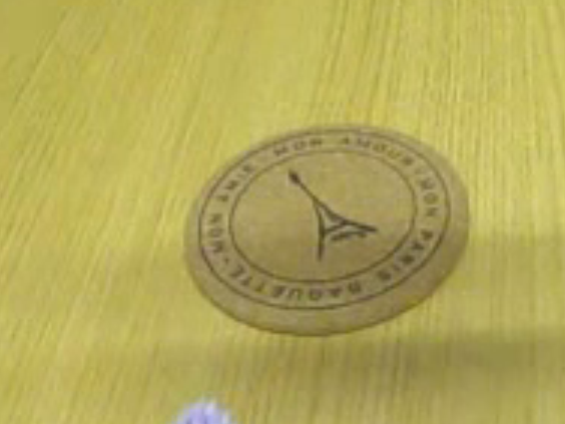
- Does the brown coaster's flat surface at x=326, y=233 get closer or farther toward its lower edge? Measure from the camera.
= closer
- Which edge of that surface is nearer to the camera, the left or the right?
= right
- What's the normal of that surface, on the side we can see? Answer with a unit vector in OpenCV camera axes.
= (-0.20, -0.67, -0.71)
